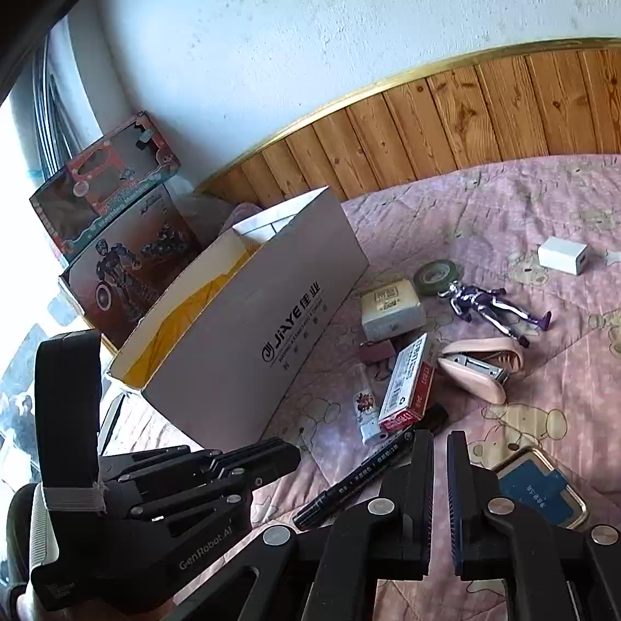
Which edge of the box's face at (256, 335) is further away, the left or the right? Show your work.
Normal (right, down, forward): x=0.70, y=-0.05, z=-0.72
Result: the right edge
